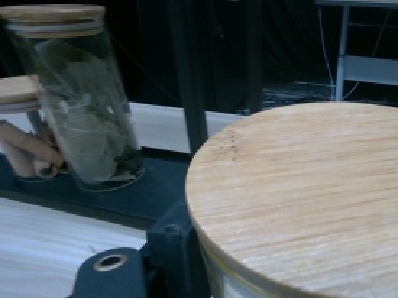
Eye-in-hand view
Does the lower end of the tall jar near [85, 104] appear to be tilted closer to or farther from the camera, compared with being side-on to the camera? Farther
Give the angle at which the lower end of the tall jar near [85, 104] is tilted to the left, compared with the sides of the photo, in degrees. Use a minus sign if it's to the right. -17
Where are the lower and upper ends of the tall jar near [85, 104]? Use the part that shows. [111, 189] and [54, 4]
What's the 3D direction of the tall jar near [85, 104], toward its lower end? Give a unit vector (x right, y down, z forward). (0.09, 0.89, 0.46)
